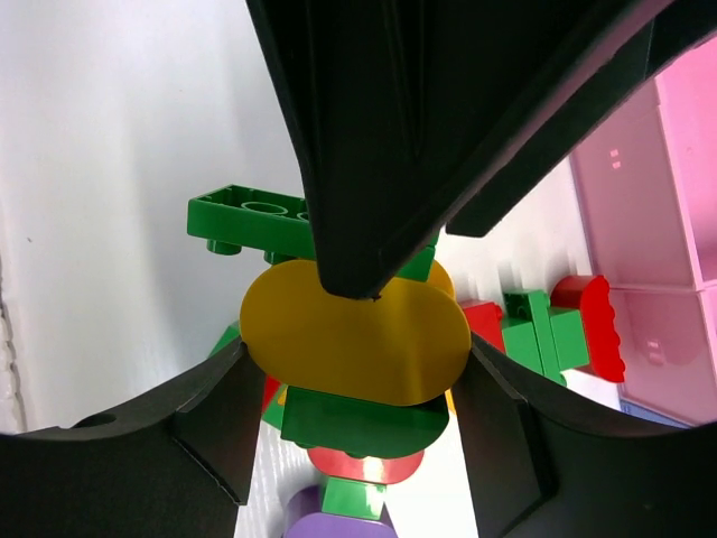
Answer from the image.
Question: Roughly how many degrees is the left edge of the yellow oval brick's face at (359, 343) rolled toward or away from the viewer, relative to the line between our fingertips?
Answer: 3° away.

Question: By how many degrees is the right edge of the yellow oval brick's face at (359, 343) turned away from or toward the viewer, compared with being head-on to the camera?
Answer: 3° toward.

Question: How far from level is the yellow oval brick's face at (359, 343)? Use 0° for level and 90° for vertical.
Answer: 20°.

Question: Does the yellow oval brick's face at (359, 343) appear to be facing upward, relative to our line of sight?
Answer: No.

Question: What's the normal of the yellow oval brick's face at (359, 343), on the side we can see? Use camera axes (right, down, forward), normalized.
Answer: (-0.05, 0.29, -0.96)

